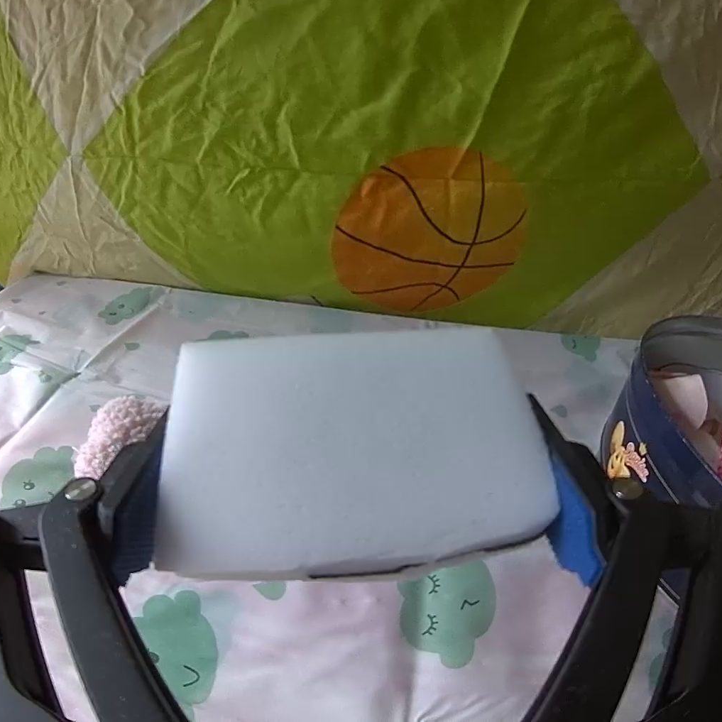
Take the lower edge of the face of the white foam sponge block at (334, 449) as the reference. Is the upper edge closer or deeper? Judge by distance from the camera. deeper
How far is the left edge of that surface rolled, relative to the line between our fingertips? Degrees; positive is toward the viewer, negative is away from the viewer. 1
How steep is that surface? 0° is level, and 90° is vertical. 19 degrees
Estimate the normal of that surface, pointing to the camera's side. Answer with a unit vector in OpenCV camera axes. x=0.04, y=-0.60, z=-0.80
